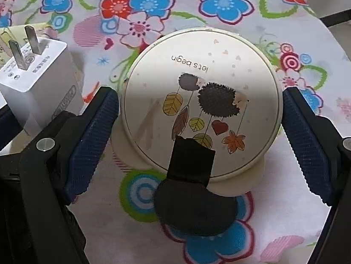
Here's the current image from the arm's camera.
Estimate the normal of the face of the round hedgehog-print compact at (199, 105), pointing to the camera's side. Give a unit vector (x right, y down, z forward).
(-0.11, -0.14, -0.98)
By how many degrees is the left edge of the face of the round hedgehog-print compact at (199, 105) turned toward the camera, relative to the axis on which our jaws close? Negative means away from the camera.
-2
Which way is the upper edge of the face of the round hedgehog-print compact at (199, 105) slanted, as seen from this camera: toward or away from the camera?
Away.
